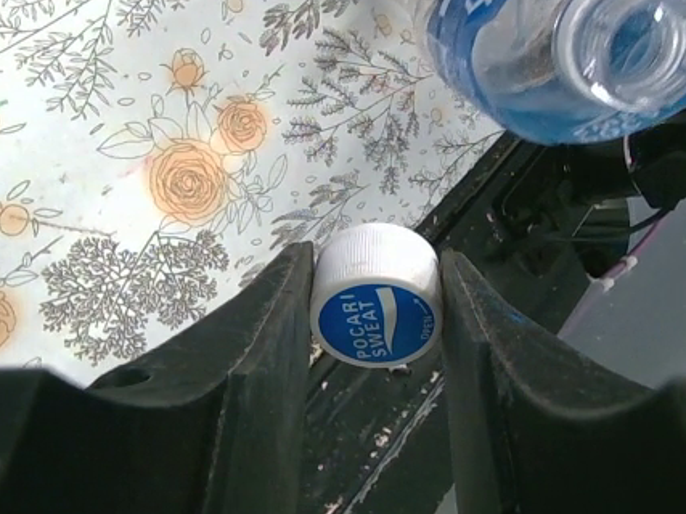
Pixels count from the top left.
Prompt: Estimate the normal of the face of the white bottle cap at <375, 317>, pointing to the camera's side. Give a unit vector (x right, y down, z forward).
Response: [-0.05, 0.60, -0.80]

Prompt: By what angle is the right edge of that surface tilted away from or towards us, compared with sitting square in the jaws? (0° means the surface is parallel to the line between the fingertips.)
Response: 0 deg

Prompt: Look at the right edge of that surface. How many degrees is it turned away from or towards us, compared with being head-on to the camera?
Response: towards us by 1 deg

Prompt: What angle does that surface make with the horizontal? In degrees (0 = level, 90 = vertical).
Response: 51 deg

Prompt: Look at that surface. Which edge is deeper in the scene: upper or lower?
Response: the lower edge

